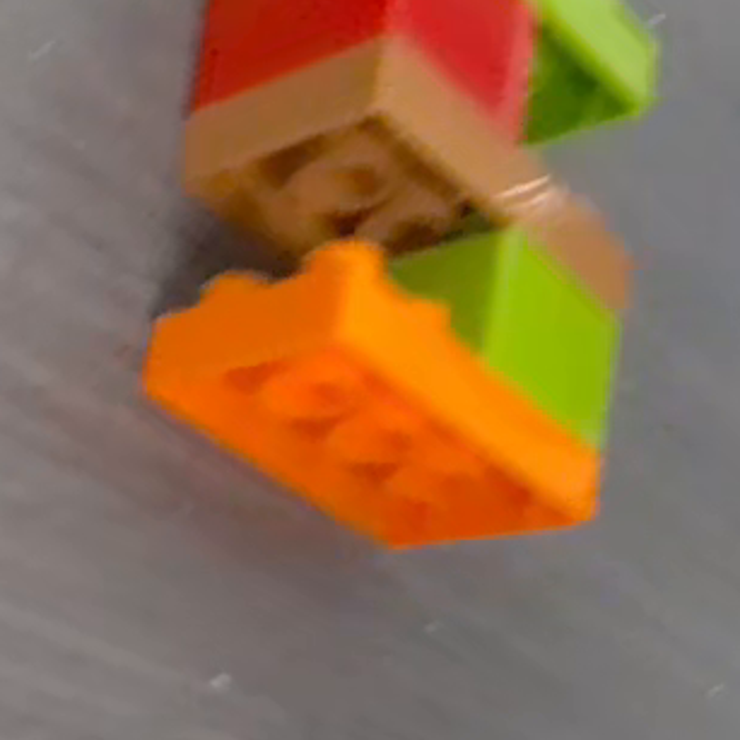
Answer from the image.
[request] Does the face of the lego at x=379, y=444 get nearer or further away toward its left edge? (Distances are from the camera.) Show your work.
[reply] Normal (right, down, forward): [-0.11, 0.89, -0.44]
Result: Further away.
